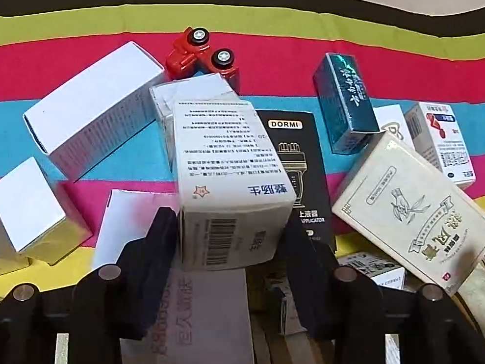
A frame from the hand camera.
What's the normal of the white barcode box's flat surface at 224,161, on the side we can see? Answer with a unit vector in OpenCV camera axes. x=0.15, y=-0.70, z=-0.70
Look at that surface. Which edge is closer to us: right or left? left
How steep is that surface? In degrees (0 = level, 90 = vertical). 25 degrees
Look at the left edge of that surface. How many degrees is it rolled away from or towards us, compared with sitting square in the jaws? 6 degrees towards
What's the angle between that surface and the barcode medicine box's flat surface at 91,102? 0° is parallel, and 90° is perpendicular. 26 degrees
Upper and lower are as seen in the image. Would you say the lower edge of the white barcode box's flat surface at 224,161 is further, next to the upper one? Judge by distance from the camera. nope
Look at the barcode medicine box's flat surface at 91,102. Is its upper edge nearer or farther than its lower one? farther
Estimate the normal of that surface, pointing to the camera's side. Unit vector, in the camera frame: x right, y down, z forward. x=0.17, y=-0.32, z=-0.93
